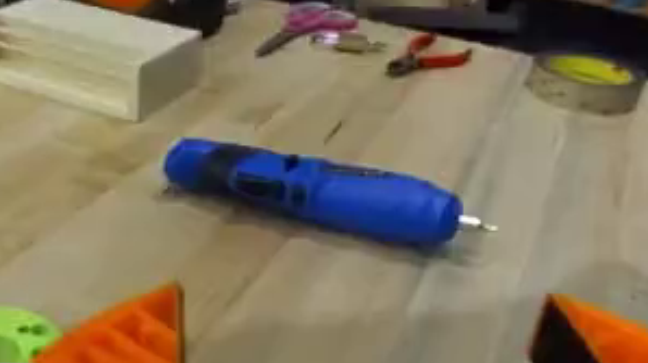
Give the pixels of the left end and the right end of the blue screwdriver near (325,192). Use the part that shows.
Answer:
(166,157) and (496,230)
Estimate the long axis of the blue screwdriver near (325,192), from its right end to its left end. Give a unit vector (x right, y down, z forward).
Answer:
x=-0.96, y=-0.22, z=0.17
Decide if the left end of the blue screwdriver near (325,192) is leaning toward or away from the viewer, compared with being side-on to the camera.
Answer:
Away from the viewer
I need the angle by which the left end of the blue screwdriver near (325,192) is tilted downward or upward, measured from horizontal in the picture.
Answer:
12° upward
